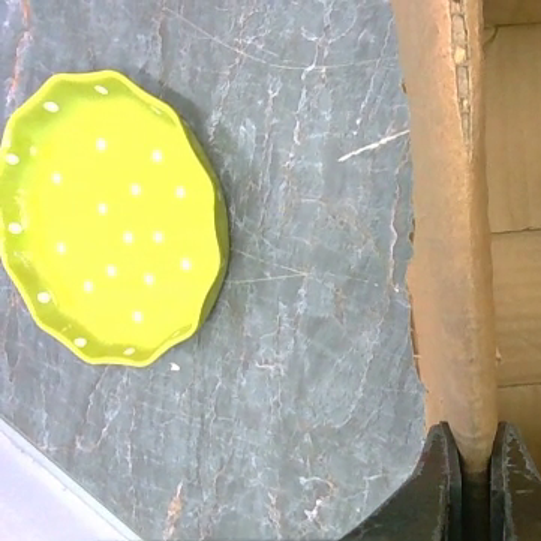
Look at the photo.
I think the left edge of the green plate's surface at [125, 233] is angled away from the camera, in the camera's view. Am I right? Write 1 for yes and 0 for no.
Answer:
1
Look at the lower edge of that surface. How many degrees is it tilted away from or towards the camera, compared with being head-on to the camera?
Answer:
3° away from the camera.
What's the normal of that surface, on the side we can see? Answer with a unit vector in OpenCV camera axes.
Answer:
[-0.58, 0.07, -0.81]
